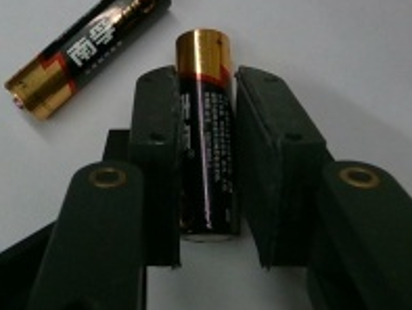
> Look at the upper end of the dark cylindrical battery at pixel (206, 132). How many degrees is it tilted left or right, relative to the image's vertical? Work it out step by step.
Ends: upper (203, 30); lower (208, 239)
Result: Left by 1°
